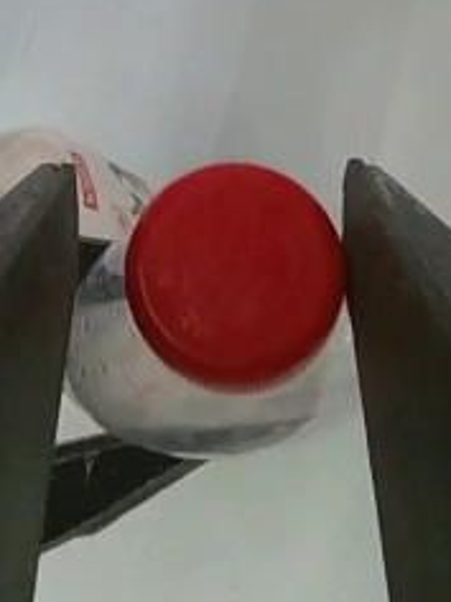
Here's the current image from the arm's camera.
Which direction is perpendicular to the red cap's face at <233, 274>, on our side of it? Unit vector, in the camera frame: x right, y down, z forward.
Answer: [-0.01, -0.11, -0.99]
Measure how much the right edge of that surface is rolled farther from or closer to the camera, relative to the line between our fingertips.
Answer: 1° closer
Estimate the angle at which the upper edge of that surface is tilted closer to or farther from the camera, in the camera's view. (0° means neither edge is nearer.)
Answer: 8° farther
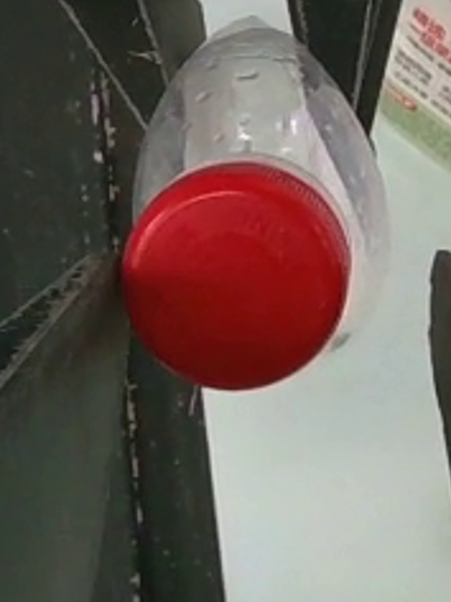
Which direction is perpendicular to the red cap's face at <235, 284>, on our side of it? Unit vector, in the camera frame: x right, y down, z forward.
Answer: [-0.12, 0.34, -0.93]
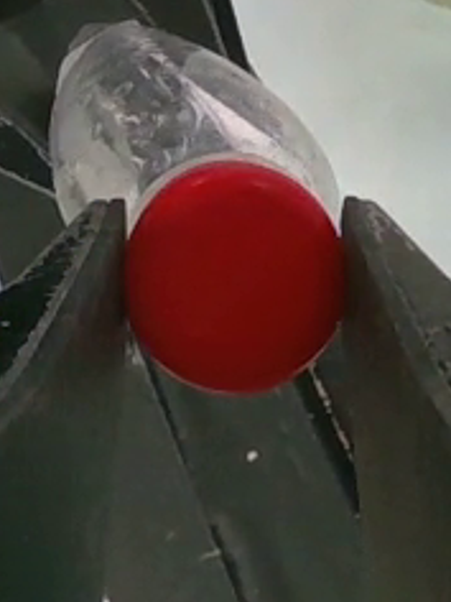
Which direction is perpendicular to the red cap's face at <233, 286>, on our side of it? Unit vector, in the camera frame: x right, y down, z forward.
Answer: [0.08, 0.27, -0.96]
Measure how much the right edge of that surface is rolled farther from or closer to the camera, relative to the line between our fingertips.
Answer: 6° farther
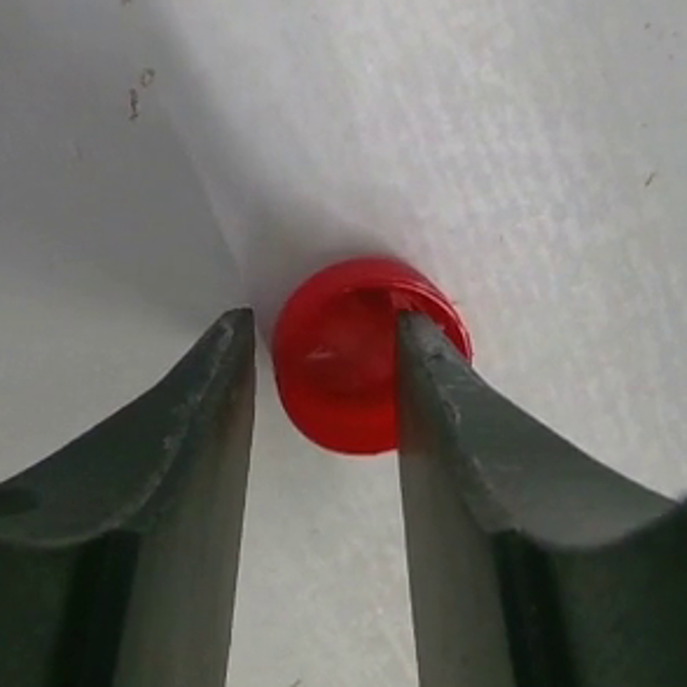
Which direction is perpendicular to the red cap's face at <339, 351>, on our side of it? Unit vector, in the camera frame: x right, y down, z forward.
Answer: [0.25, 0.40, -0.88]
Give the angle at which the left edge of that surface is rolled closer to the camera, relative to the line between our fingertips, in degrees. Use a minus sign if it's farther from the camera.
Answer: 14
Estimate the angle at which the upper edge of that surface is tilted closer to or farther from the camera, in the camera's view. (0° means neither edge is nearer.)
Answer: 25° closer
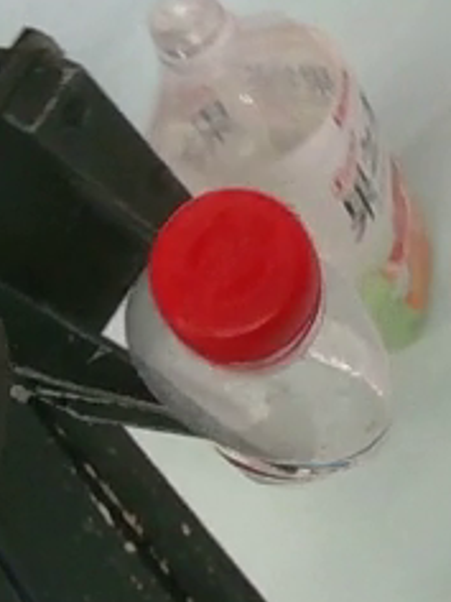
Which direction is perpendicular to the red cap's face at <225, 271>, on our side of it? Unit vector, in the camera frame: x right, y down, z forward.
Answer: [-0.23, -0.29, -0.93]
